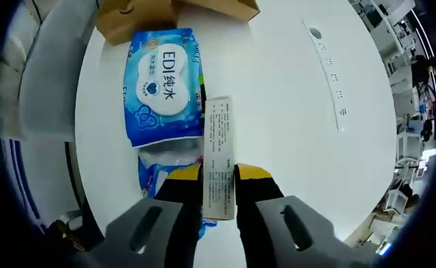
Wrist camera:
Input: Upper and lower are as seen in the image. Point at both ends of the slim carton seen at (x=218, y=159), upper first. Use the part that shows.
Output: (x=219, y=96) and (x=217, y=220)
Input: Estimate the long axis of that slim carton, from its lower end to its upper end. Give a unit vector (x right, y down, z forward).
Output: (0.01, -0.94, 0.35)
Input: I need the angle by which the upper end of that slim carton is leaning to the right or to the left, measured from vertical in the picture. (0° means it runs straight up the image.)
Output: 1 degree right
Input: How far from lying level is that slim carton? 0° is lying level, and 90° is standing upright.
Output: 20 degrees
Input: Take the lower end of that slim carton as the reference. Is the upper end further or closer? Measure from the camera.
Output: Further
